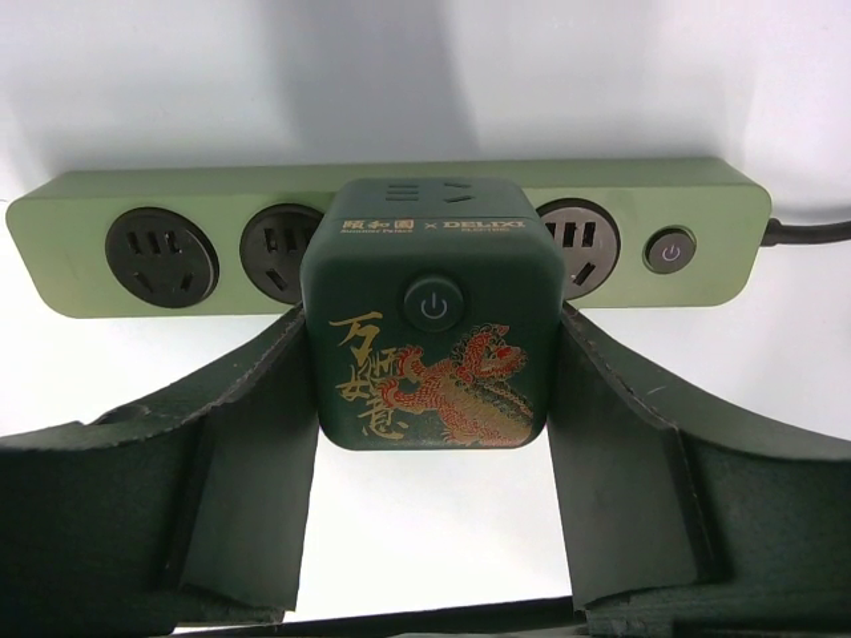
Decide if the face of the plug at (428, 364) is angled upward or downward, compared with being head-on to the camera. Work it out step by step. Normal (right, down, forward): [0.01, 0.41, -0.91]
Result: Downward.
